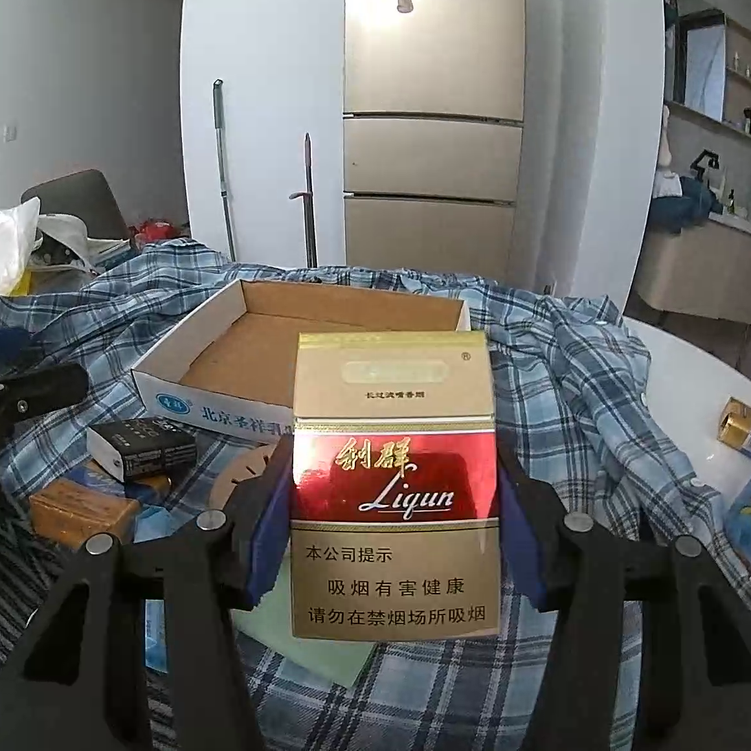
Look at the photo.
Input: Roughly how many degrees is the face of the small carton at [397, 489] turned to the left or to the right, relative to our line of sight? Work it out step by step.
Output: Normal (right, down, forward): [-0.08, -0.28, -0.96]
Result: to the left by 2 degrees
